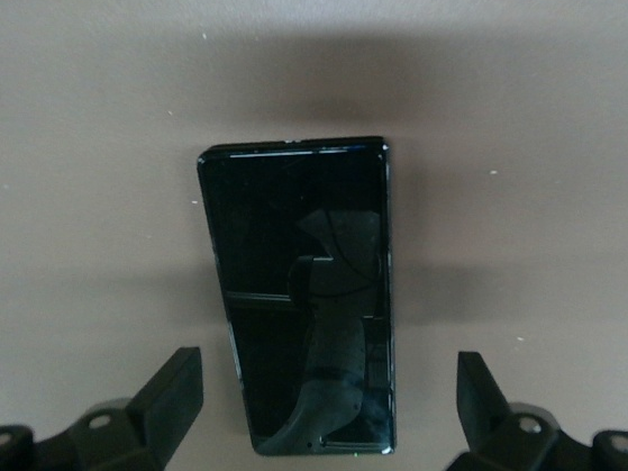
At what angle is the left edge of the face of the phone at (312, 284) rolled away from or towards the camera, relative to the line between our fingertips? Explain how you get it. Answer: Normal (right, down, forward): (-0.11, 0.43, -0.90)
Line between the fingertips: (0.99, -0.01, -0.10)
Result: 1 degree away
